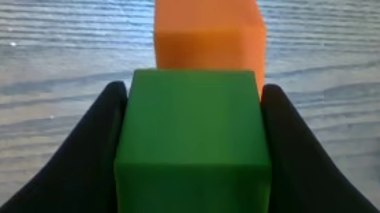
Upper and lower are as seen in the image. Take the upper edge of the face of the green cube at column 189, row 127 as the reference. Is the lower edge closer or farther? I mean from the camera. closer
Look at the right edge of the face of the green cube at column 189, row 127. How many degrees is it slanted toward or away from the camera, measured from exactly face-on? toward by 1°
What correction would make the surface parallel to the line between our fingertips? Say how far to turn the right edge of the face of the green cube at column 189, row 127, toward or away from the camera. turn it away from the camera by 2°
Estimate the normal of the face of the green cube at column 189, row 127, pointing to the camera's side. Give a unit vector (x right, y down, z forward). (-0.02, -0.67, -0.74)
